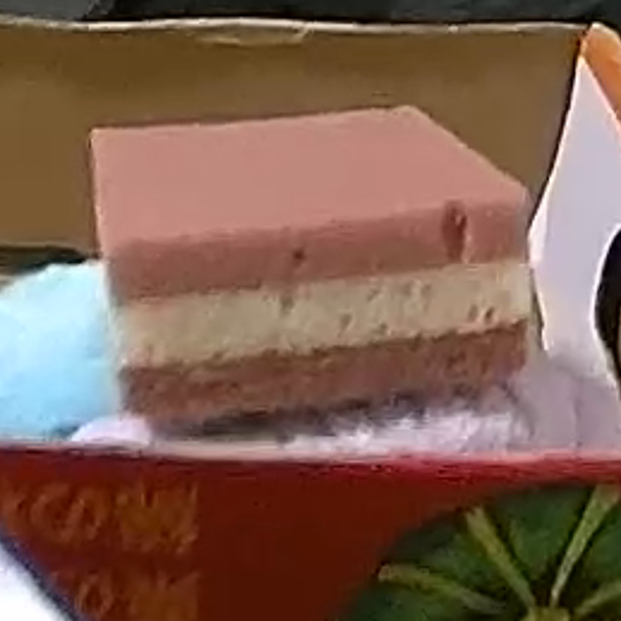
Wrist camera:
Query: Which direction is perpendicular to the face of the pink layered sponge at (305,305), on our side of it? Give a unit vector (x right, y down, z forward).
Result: (0.15, 0.22, -0.96)
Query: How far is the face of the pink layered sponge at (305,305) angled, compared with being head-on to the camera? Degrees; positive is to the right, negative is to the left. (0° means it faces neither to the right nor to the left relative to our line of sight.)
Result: 9
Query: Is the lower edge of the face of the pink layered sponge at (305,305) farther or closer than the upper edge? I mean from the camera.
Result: farther
